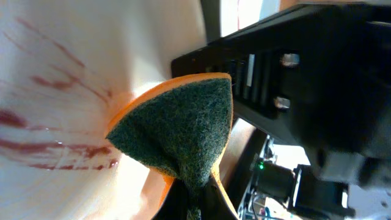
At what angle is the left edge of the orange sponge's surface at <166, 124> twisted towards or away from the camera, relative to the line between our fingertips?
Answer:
1° away from the camera.
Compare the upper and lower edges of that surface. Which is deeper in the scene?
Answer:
The lower edge.
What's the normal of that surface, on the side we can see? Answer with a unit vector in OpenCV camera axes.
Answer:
(-0.02, 0.20, -0.98)
